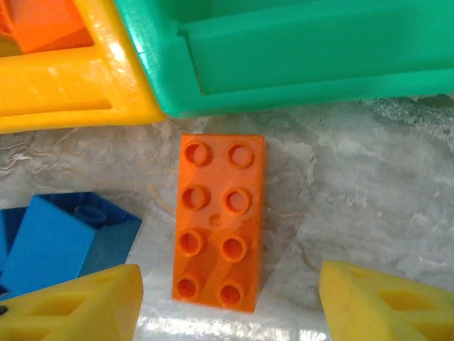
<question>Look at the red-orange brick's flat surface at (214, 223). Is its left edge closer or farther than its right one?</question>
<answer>Farther.</answer>
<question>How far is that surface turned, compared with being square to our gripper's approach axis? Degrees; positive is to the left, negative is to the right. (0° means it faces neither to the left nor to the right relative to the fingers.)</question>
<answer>15</answer>
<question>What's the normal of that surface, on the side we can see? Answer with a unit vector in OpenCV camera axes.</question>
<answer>(-0.24, -0.05, -0.97)</answer>
